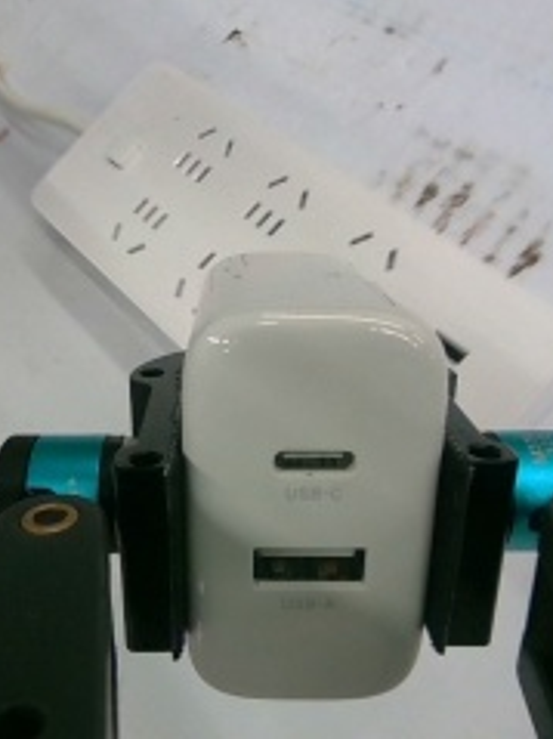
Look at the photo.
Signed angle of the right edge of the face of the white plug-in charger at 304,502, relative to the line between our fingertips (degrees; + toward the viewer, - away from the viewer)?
2
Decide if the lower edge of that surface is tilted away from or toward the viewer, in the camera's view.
Away from the viewer
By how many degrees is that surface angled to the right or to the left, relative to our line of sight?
6 degrees to the right
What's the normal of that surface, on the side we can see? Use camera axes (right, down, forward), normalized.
x=0.06, y=0.26, z=-0.96
